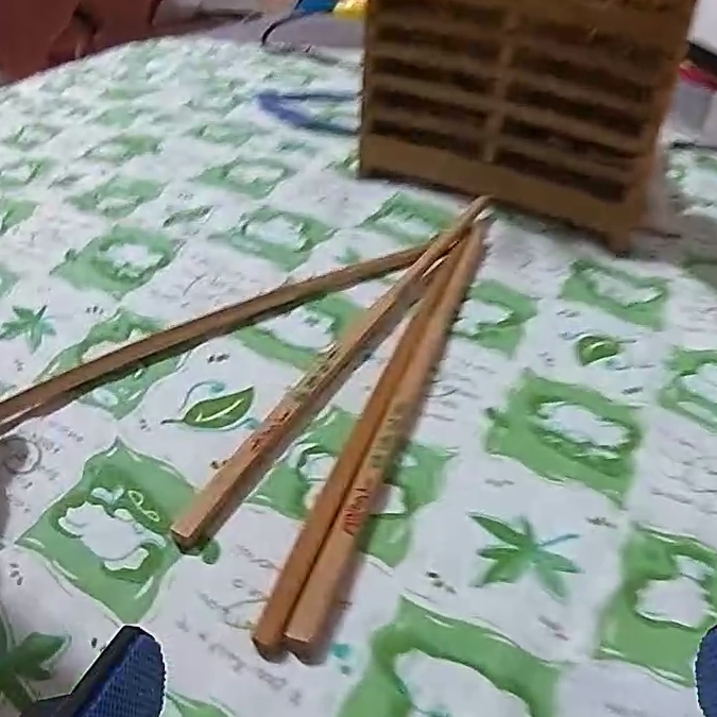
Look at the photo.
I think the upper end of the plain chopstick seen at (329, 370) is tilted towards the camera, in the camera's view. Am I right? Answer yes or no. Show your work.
Ends: upper (487, 200); lower (179, 547)
Axis, lower to upper (right, down, forward): (0.46, -0.53, 0.71)
Result: No
